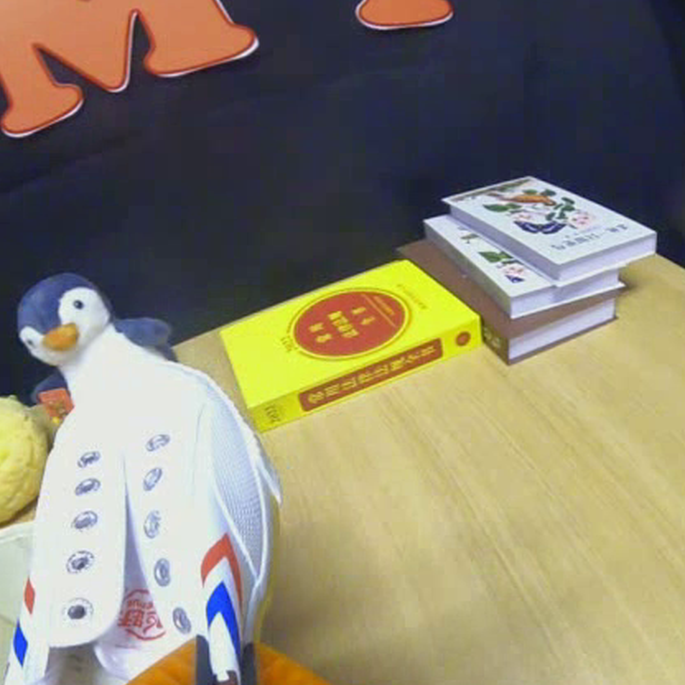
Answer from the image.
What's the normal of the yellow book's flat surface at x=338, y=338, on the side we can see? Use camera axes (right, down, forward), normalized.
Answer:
x=-0.20, y=-0.77, z=-0.60
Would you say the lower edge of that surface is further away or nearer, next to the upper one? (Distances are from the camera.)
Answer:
Nearer
